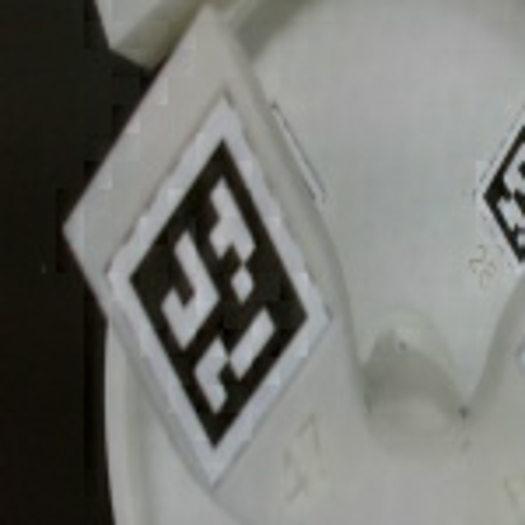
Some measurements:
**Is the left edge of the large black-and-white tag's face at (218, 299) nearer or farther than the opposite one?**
farther

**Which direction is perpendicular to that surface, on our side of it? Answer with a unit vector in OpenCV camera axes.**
x=-0.23, y=0.09, z=-0.97

